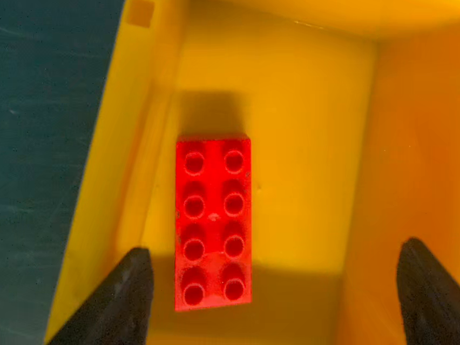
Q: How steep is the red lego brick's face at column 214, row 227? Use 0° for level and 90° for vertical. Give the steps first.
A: Normal (right, down, forward): [0.08, 0.23, -0.97]
Up: [0.07, 0.24, -0.97]
Result: 1°
